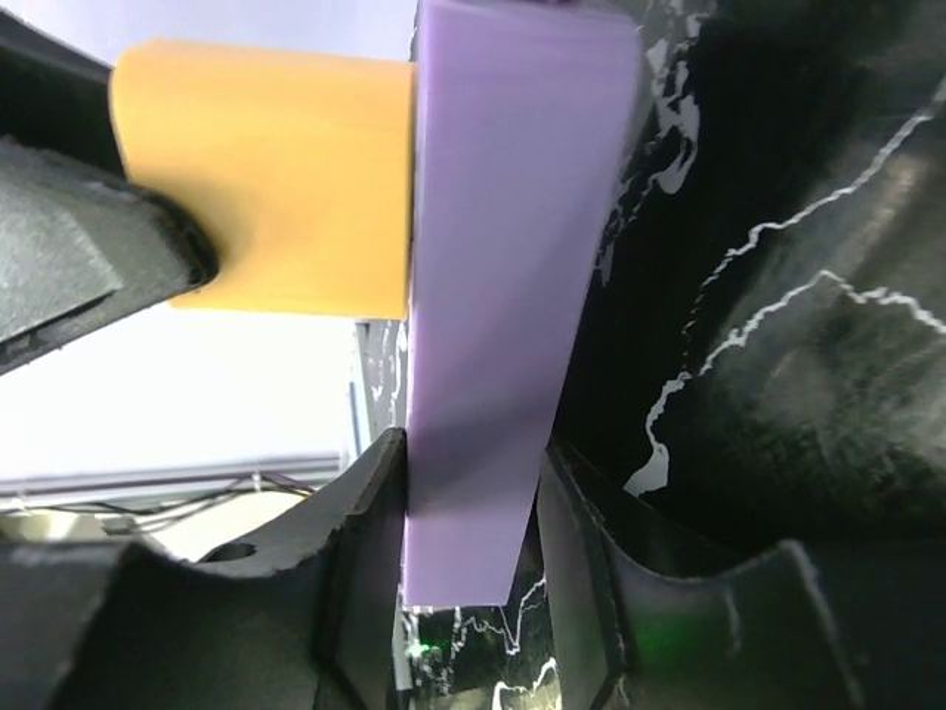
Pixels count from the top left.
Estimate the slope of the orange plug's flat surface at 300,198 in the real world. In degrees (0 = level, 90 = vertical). 76 degrees
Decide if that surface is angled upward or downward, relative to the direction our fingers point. Up
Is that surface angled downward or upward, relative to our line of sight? Down
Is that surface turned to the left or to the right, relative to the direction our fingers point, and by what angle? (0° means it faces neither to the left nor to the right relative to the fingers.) Right by 2 degrees
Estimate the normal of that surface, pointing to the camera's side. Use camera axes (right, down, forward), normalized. (0.04, 0.57, -0.82)
